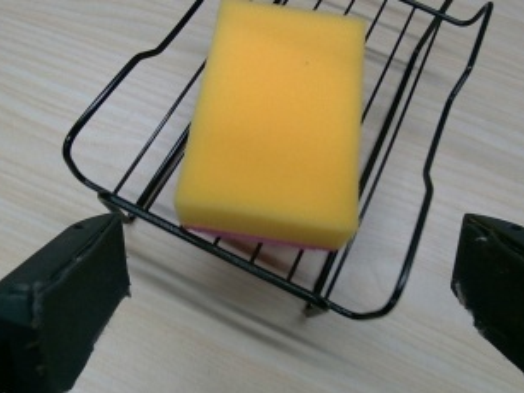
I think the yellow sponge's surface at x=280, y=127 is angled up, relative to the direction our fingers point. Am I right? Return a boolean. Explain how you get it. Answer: Normal (right, down, forward): x=0.06, y=-0.37, z=-0.93
Fingers: x=-0.02, y=-0.29, z=0.96
Result: True
